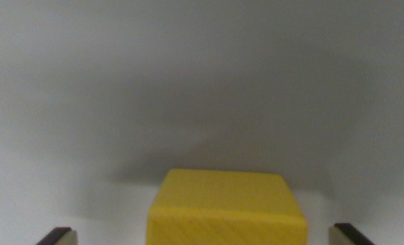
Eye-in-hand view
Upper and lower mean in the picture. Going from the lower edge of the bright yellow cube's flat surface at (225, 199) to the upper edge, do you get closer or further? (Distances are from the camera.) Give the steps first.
Normal (right, down, forward): (0.05, -0.98, -0.17)
Result: Further

